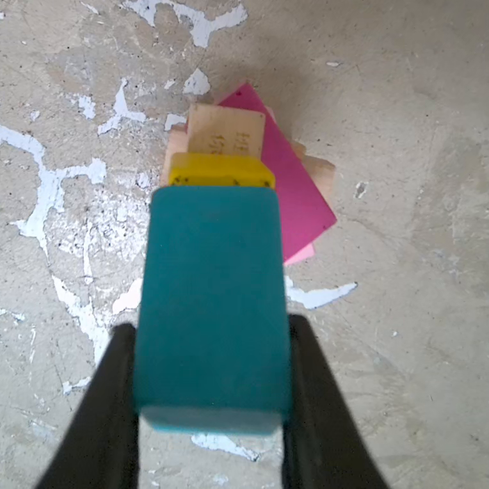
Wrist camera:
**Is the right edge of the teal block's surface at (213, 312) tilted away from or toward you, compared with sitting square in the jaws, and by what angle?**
Toward by 1 degree.

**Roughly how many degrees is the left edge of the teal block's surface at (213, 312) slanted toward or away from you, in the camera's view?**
Toward by 1 degree.

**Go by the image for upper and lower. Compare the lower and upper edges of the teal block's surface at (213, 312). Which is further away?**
Upper.

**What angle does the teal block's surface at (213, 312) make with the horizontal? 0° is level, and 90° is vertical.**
40 degrees.

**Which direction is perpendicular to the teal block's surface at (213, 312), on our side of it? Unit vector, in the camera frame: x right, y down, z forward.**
[0.08, -0.34, -0.94]

